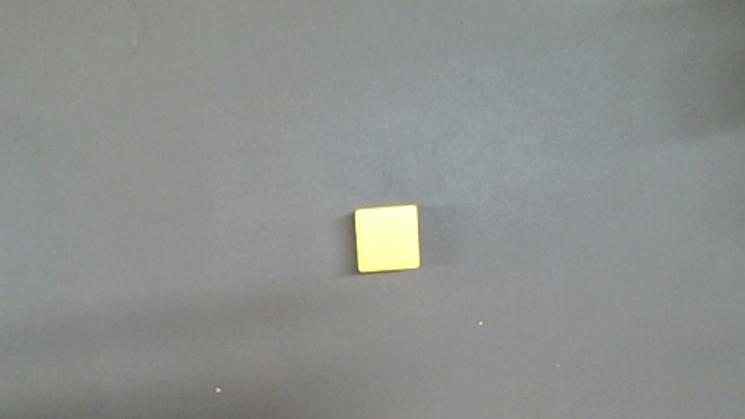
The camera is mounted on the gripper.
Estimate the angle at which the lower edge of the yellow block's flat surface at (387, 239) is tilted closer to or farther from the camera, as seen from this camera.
0 degrees
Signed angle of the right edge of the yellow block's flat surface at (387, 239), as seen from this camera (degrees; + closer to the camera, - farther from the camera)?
-2
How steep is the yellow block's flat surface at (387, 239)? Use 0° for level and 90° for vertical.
1 degree
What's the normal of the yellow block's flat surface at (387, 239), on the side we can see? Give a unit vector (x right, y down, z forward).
[0.02, -0.04, -1.00]
